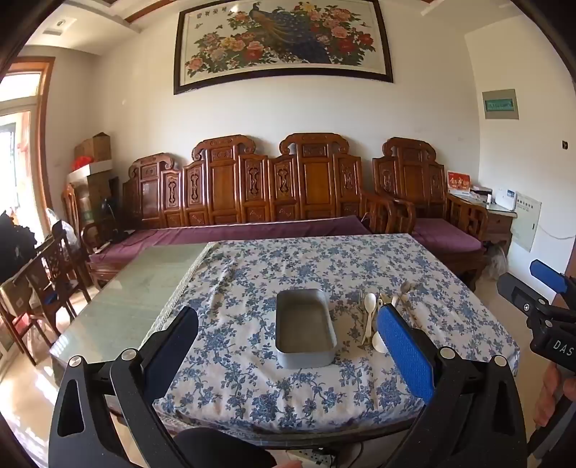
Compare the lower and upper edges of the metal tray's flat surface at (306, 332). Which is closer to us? the lower edge
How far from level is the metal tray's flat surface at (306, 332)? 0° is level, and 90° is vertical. 1 deg
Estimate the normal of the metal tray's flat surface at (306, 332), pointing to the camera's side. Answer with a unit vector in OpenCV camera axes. x=-0.04, y=-0.93, z=-0.37
